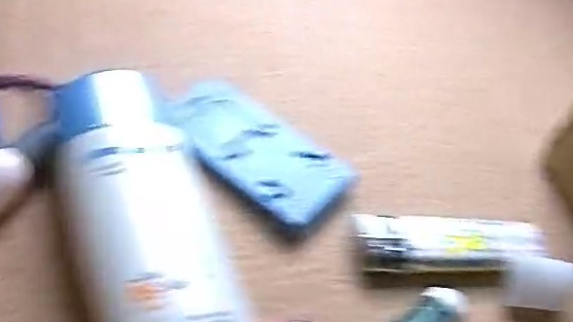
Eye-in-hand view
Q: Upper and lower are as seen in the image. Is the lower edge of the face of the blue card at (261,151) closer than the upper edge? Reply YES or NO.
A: YES
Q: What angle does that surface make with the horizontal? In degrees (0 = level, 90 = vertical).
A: 3 degrees.
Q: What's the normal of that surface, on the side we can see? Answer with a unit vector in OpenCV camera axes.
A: x=0.16, y=-0.64, z=-0.75
